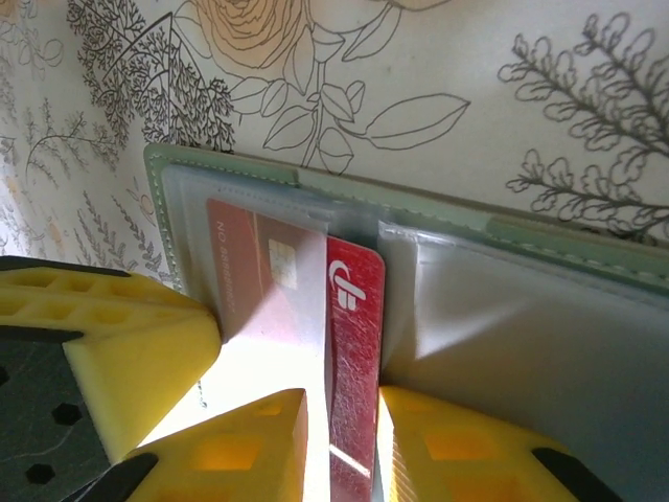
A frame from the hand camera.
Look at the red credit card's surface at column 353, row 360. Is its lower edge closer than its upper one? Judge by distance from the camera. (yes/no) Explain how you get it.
Normal (right, down, forward): x=-0.61, y=0.34, z=-0.72
Result: No
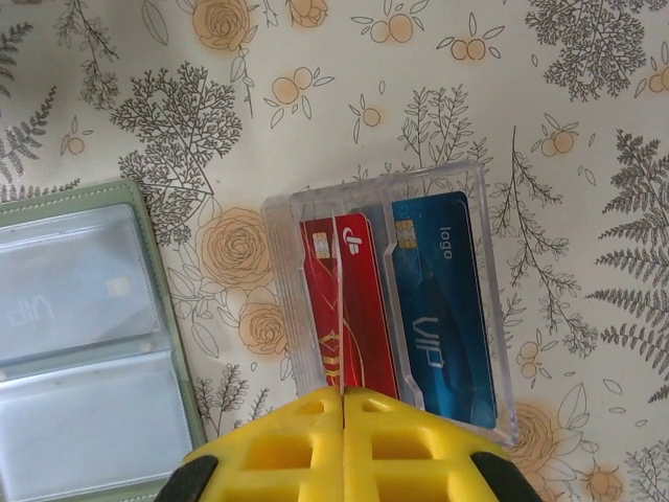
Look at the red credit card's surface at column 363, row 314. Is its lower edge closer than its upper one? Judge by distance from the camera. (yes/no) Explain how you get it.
Normal (right, down, forward): x=-0.47, y=0.19, z=-0.86
Result: No
